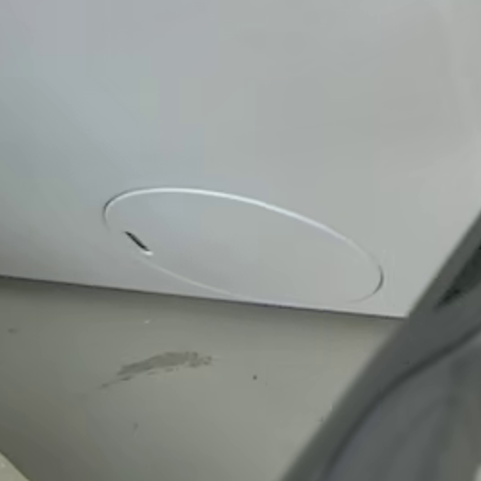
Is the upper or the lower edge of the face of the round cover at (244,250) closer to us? The upper edge.
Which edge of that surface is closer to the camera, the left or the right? The right edge.
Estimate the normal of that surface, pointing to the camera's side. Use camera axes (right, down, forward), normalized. x=-0.30, y=0.86, z=-0.40
